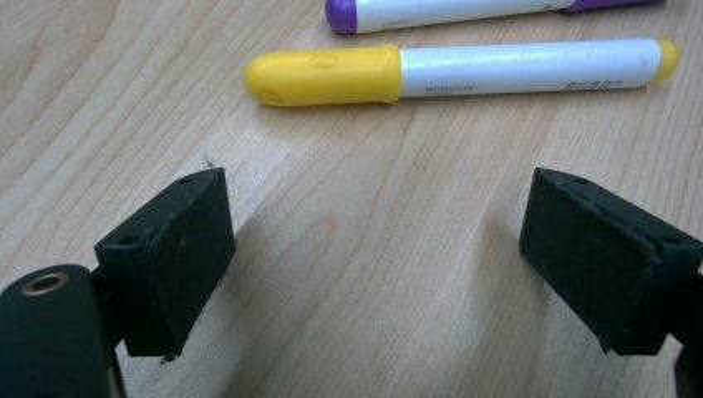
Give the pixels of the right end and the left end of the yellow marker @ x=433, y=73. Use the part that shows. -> x=678, y=58 and x=244, y=86
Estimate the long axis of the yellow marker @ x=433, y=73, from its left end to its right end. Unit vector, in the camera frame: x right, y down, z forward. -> [0.99, -0.09, 0.07]
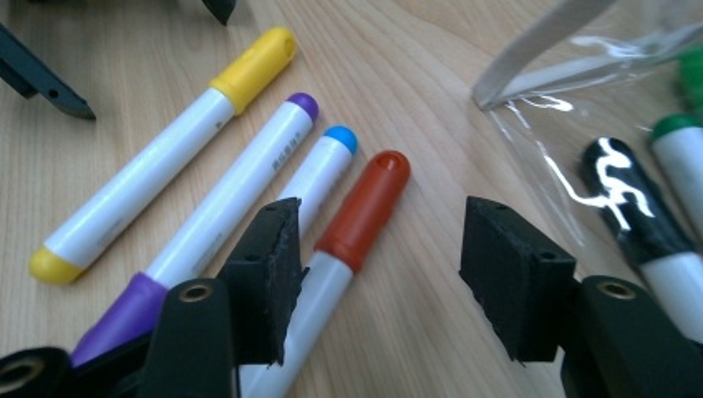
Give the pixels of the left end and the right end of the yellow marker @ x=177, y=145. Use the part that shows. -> x=42, y=280 and x=290, y=33
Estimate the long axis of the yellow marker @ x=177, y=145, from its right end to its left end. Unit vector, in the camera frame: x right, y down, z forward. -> [-0.54, 0.76, -0.36]
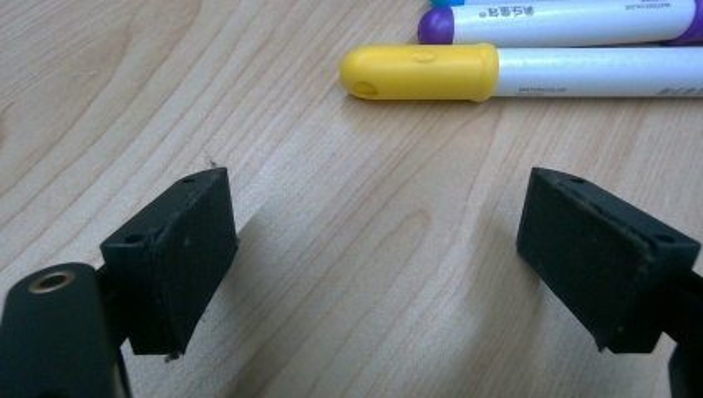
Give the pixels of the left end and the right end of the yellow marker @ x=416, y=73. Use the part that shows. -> x=340, y=74 and x=497, y=72
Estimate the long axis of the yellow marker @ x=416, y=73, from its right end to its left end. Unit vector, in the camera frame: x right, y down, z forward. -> [-1.00, 0.01, 0.01]
